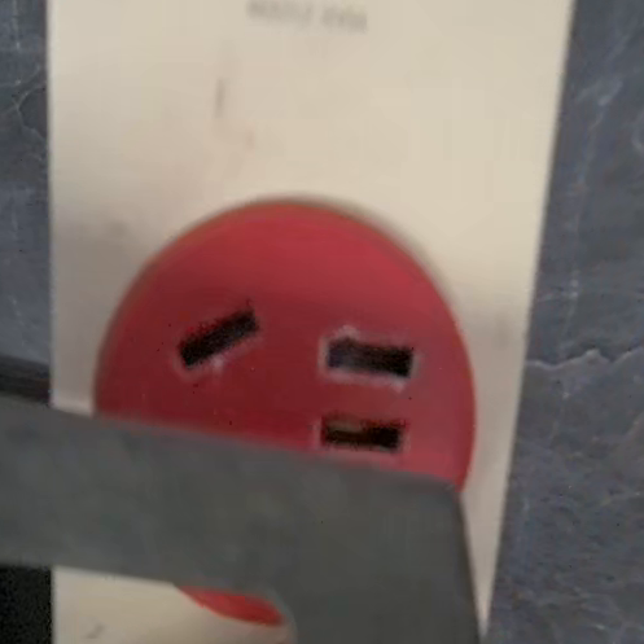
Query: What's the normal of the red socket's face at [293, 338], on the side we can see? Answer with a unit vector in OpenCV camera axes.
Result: x=0.08, y=-0.02, z=-1.00
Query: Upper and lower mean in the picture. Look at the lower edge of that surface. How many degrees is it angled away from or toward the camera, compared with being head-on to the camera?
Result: 0°
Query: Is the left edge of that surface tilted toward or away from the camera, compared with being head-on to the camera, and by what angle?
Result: 3° toward
